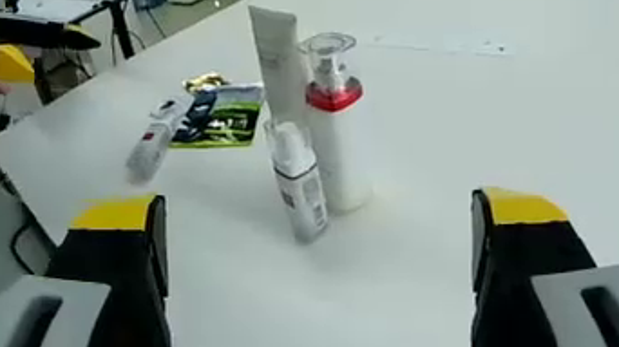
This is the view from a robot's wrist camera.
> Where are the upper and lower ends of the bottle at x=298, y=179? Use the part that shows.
x=281, y=118 and x=316, y=239
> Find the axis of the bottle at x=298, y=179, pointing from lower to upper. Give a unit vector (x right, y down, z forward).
x=-0.19, y=-0.77, z=-0.61
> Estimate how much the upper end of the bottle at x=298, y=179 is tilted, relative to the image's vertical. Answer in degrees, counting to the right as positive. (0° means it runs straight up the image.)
-16
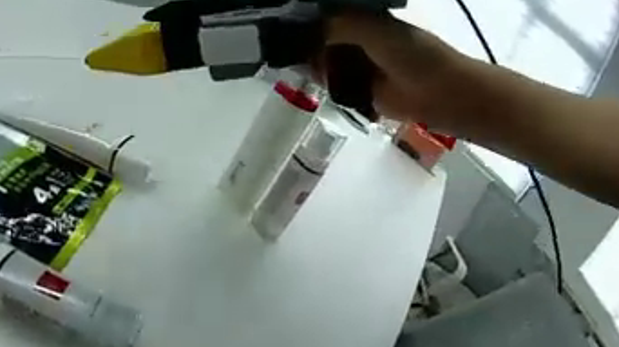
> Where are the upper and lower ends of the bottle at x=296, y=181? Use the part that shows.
x=332, y=129 and x=258, y=234
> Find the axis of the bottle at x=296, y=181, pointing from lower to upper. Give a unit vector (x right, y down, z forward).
x=0.56, y=-0.78, z=-0.29
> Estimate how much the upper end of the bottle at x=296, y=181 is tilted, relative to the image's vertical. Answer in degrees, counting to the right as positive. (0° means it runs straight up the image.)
35
